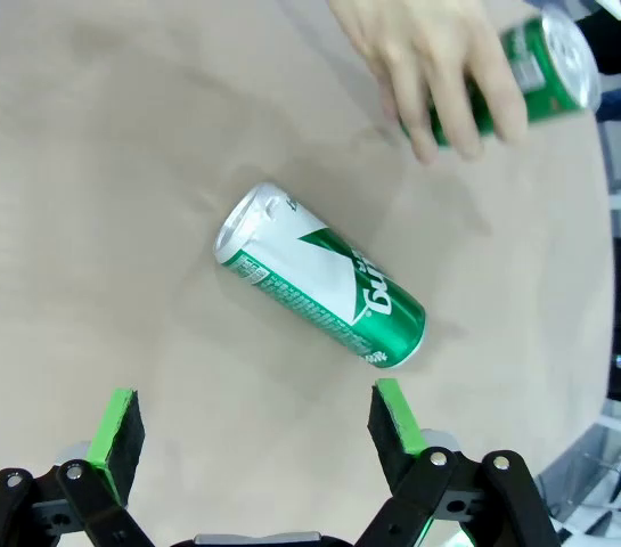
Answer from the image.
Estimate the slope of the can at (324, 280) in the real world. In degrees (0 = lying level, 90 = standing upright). 2 degrees
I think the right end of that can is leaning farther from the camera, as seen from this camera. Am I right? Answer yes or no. Yes
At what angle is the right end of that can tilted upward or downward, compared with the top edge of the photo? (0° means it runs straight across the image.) 39 degrees down
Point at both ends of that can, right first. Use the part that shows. (414, 353) and (233, 209)
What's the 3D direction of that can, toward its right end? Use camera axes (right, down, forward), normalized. [0.73, 0.58, 0.36]
